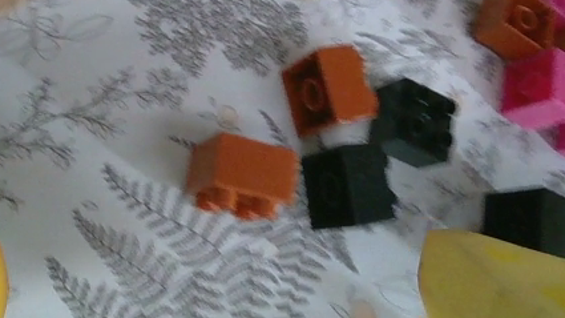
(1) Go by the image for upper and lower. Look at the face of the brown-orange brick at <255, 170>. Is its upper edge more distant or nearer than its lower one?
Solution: More distant
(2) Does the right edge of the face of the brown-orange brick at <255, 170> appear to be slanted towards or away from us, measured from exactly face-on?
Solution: Away
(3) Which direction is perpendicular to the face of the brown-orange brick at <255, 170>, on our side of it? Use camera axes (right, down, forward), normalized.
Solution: x=0.46, y=-0.16, z=-0.88
